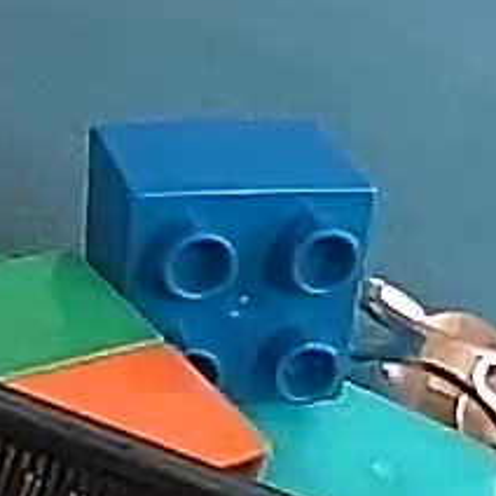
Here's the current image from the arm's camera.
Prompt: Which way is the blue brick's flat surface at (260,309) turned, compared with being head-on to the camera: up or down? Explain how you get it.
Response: Normal (right, down, forward): x=0.40, y=0.30, z=-0.87
Result: Down.

